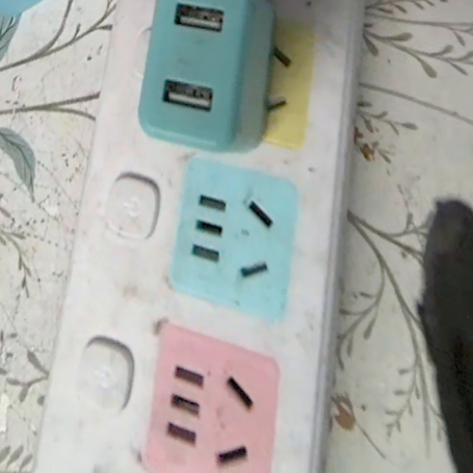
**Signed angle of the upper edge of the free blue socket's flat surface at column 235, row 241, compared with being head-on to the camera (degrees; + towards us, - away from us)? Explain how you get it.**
Normal (right, down, forward): x=-0.20, y=0.13, z=-0.97
Result: 8

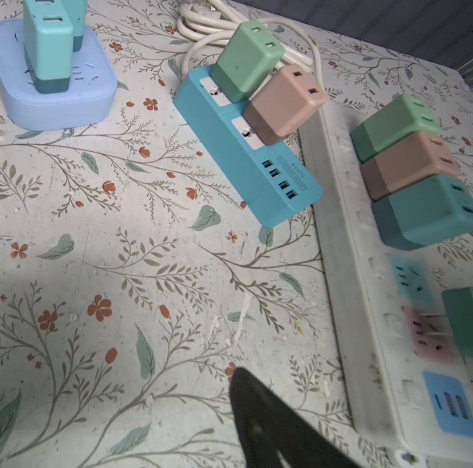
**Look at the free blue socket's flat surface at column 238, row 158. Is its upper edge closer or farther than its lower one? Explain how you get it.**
Normal (right, down, forward): x=-0.55, y=0.37, z=-0.75
Result: Closer.

